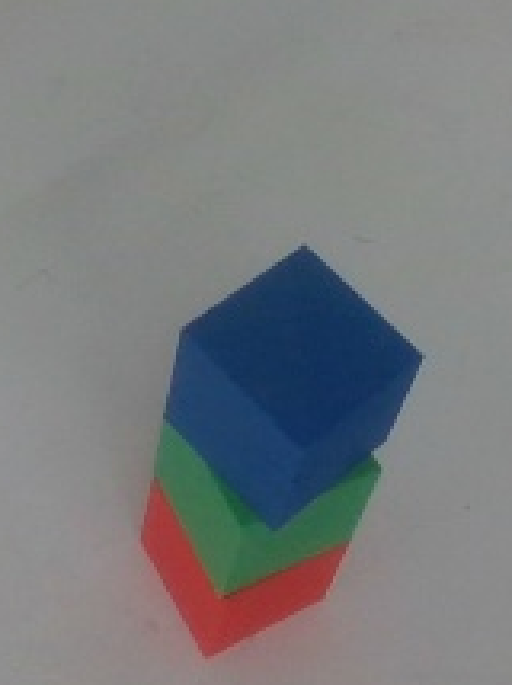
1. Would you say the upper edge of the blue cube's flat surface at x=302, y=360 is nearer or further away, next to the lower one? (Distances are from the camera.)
further away
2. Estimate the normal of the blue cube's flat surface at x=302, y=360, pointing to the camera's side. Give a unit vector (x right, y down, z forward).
x=0.07, y=-0.51, z=-0.86
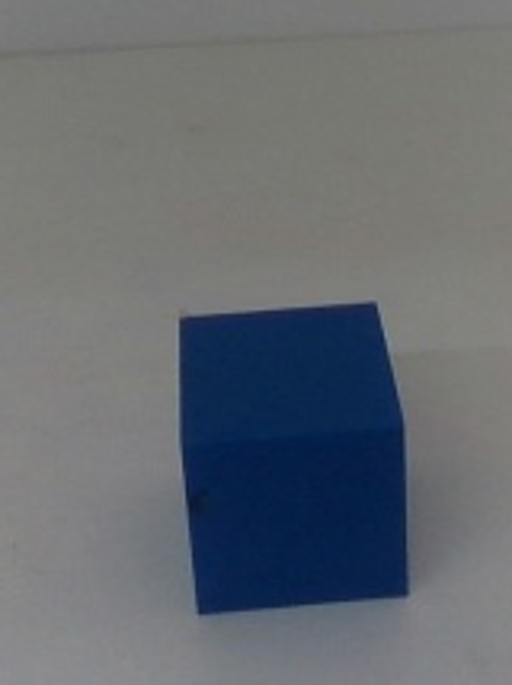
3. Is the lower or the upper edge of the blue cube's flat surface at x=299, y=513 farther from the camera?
lower
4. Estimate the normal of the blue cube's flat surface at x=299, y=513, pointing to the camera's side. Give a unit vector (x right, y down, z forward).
x=0.07, y=0.57, z=-0.82
